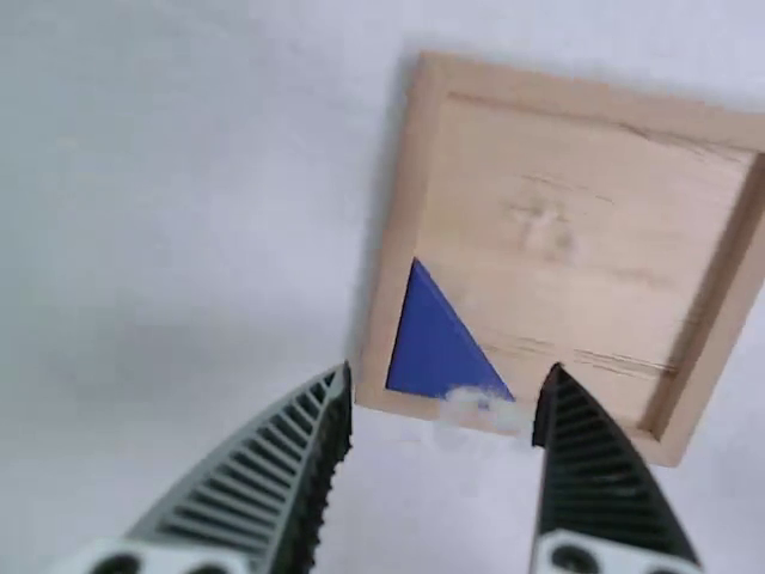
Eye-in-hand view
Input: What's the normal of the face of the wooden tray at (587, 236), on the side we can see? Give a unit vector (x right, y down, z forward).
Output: (-0.04, 0.35, -0.94)
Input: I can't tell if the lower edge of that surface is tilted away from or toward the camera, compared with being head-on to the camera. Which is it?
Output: Away
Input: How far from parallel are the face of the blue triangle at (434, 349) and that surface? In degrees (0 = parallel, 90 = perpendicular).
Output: 1°
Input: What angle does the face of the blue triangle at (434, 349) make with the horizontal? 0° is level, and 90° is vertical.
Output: 1°
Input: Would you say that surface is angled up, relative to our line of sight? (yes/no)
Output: No
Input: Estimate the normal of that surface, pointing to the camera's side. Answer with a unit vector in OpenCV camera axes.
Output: (-0.04, 0.33, -0.94)
